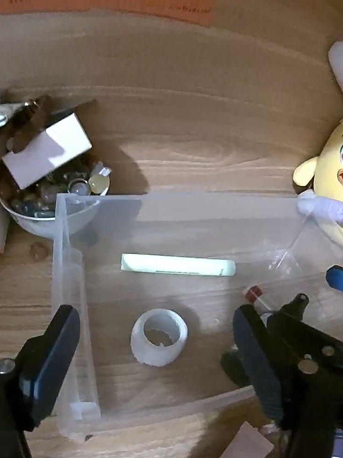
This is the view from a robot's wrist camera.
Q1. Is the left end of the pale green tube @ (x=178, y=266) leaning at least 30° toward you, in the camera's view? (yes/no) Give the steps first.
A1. Ends: left (x=120, y=261); right (x=235, y=269)
Axis, right to left (right, down, forward): x=-0.97, y=-0.09, z=-0.21
Result: No.

